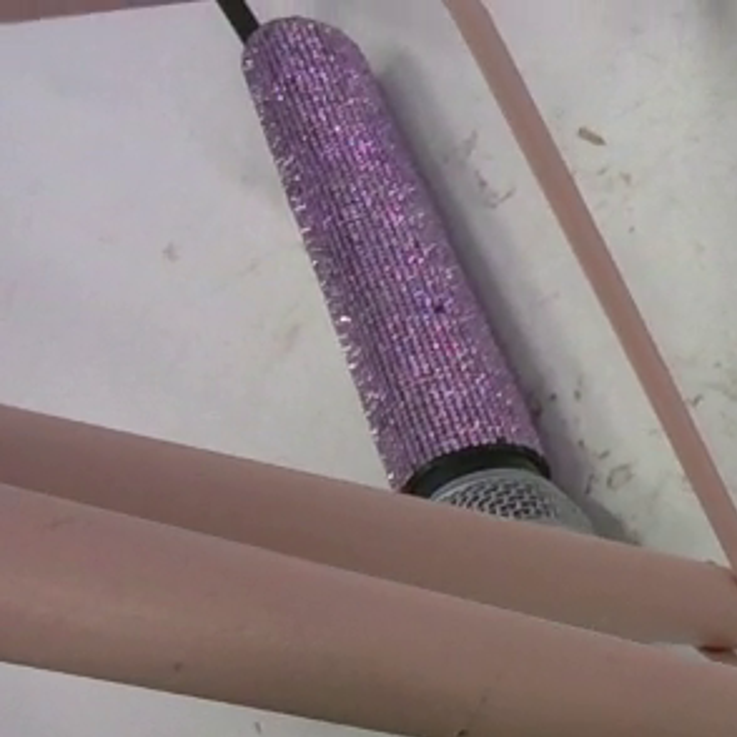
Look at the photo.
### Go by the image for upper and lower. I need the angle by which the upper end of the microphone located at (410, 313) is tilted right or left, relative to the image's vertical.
Left by 24°

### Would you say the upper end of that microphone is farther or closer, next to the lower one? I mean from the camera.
Farther

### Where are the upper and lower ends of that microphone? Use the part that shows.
(280, 19) and (518, 559)

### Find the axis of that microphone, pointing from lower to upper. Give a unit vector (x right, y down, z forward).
[-0.23, -0.71, 0.67]

